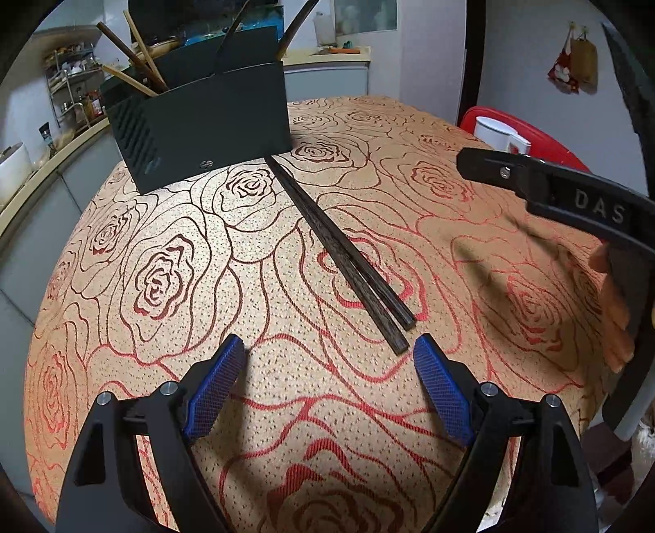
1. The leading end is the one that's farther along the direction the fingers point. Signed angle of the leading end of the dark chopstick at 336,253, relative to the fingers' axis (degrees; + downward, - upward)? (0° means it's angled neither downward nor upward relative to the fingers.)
-32
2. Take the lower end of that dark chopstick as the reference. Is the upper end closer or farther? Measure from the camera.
Farther.
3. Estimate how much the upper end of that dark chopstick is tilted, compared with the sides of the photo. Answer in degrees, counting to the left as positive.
35
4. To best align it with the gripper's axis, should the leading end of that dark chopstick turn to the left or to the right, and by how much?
Turn it 28 deg to the right.
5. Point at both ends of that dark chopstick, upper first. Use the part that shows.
266,156 and 404,351
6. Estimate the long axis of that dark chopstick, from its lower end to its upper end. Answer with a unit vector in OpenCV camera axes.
x=-0.42, y=-0.66, z=0.62
